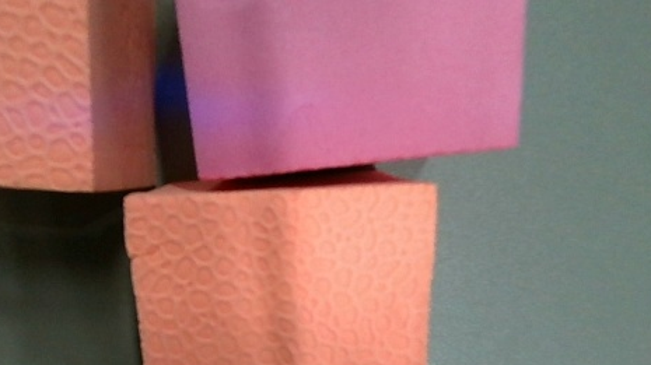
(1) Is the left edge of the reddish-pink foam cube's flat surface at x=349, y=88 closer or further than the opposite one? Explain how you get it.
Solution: Normal (right, down, forward): x=0.11, y=0.08, z=-0.99
Result: closer
